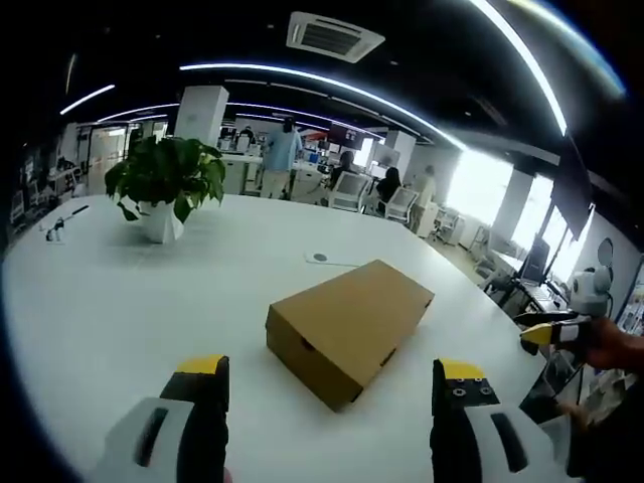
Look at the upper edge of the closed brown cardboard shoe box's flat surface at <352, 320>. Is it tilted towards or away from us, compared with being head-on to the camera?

Away from us.

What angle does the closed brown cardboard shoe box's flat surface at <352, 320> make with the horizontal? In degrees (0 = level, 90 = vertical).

0°.

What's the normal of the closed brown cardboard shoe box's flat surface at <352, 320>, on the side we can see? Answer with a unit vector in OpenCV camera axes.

[0.23, -0.89, -0.39]

